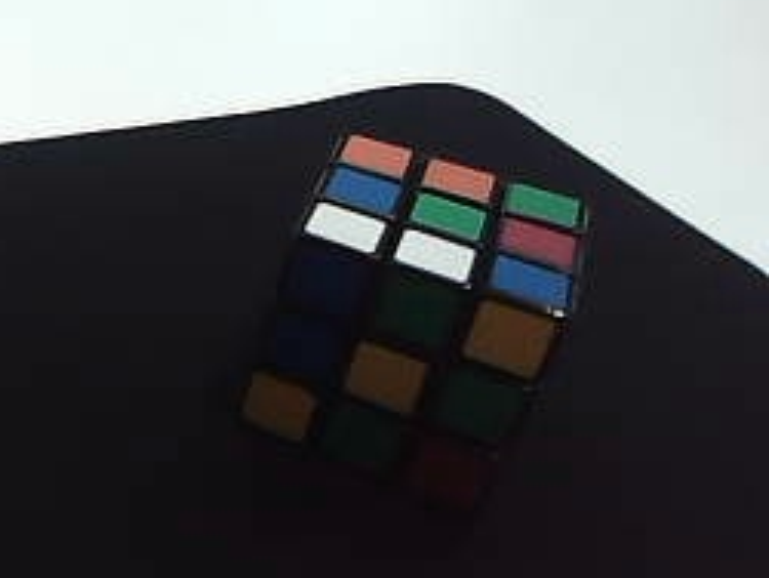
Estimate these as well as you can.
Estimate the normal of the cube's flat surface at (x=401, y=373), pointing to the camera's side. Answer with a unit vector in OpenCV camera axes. [-0.20, 0.47, -0.86]
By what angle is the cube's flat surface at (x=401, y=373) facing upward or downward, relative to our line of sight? 32 deg down.
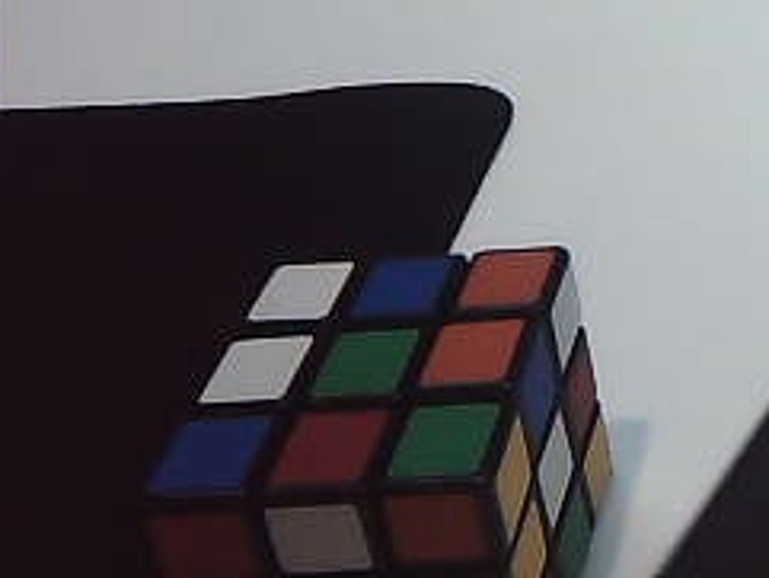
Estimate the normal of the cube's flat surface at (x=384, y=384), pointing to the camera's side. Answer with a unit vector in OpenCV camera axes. [-0.24, -0.75, -0.61]
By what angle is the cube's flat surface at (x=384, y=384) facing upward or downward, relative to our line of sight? 48 deg up.
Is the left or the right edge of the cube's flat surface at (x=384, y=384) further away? Left.
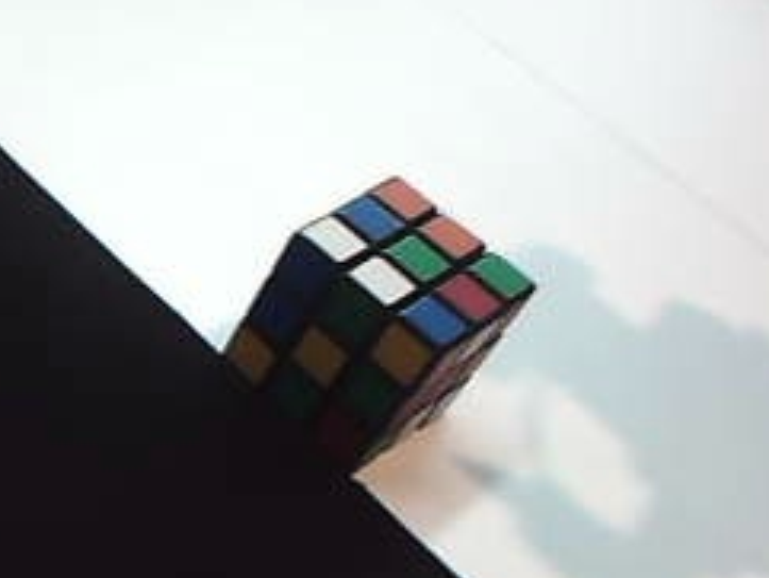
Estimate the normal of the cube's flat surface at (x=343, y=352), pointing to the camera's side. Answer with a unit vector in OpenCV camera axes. [-0.47, 0.33, -0.82]
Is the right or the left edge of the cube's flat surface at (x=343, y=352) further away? Left.
